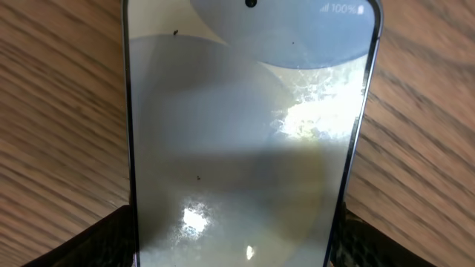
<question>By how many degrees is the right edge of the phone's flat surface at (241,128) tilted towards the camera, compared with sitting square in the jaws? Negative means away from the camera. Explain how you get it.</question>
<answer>Normal (right, down, forward): (-0.04, 0.27, -0.96)
Line between the fingertips: (1.00, 0.01, 0.00)
Result: 2</answer>
